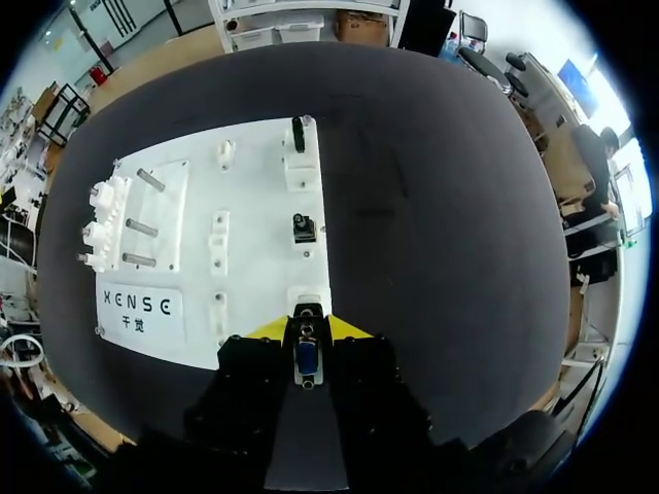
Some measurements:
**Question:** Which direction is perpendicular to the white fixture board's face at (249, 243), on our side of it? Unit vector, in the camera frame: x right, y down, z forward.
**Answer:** x=0.08, y=-0.17, z=-0.98

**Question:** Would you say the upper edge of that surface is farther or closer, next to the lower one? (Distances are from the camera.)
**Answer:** Farther

